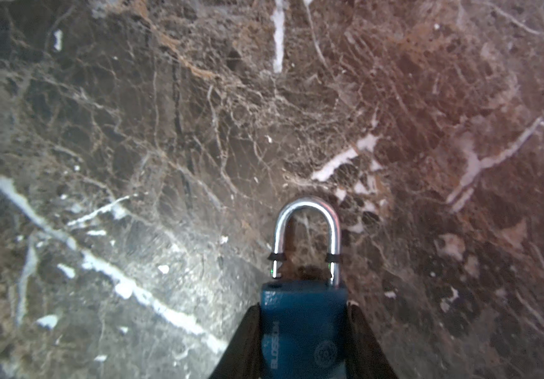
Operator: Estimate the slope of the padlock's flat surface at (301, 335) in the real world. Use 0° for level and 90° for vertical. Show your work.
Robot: Normal (right, down, forward): x=-0.05, y=-0.10, z=-0.99
Up: x=-0.08, y=-0.07, z=-0.99
Result: 3 degrees
